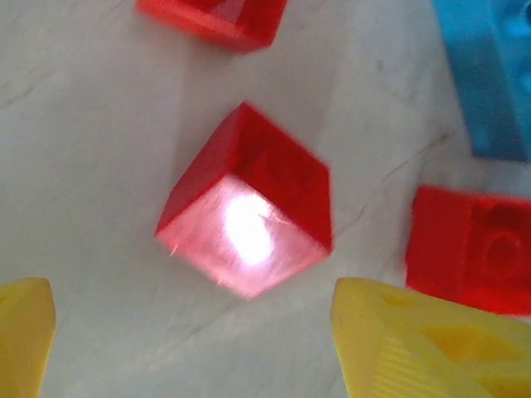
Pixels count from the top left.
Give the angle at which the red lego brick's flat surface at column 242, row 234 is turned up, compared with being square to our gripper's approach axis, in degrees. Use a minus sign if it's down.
-7
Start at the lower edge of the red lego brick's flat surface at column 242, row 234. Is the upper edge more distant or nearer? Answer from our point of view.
Nearer
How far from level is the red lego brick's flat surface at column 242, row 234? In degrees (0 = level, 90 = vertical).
37 degrees
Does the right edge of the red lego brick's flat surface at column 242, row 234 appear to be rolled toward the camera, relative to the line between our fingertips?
Yes
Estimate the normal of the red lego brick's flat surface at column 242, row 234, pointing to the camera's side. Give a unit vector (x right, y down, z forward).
(-0.07, 0.65, -0.76)
